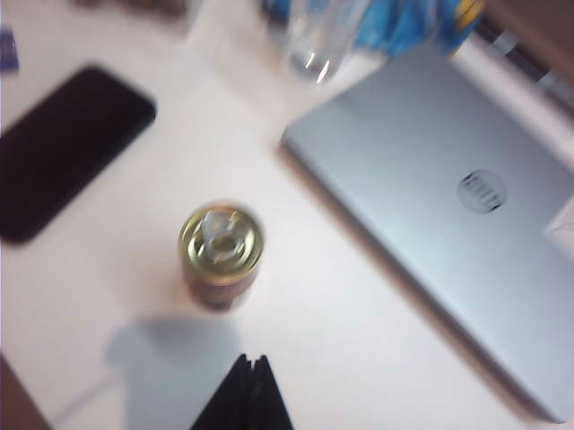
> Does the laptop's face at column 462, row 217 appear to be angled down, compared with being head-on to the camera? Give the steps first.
Normal (right, down, forward): (0.16, -0.43, -0.89)
Result: no
